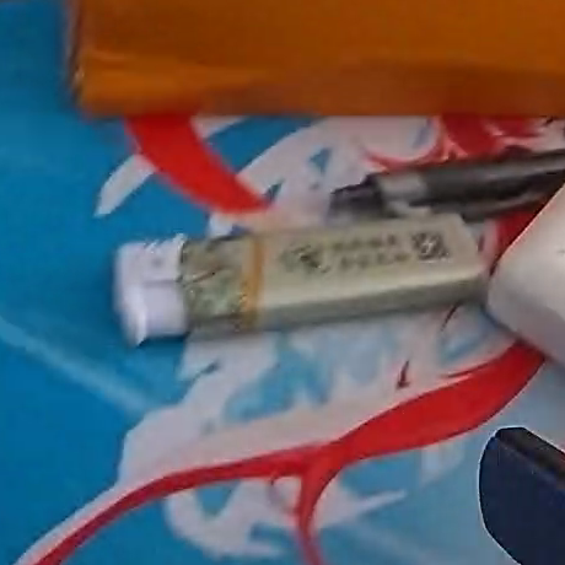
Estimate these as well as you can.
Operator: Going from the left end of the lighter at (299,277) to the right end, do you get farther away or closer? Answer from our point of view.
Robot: farther away
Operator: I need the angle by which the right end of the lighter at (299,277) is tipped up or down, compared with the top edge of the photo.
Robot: up by 7 deg
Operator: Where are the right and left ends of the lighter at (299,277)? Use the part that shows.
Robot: (484,254) and (114,297)
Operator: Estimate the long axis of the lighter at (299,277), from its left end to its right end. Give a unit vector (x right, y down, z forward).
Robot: (0.95, -0.11, 0.30)
